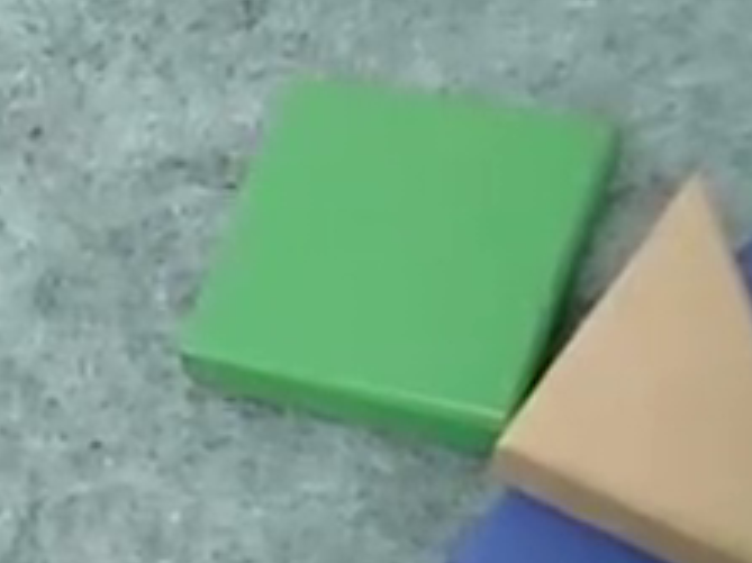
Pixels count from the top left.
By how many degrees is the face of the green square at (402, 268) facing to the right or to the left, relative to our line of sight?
0 deg.
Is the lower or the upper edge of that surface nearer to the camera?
Lower.
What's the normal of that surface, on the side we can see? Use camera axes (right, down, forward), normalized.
(-0.01, -0.50, -0.87)
